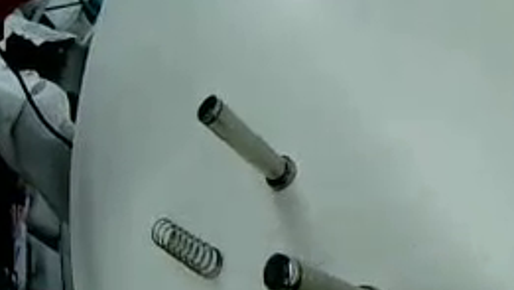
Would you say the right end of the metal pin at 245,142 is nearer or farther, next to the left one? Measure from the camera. farther
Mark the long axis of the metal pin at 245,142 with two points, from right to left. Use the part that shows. 291,181 and 202,102
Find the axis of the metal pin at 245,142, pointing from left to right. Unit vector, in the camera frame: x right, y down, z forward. x=0.59, y=0.49, z=0.65
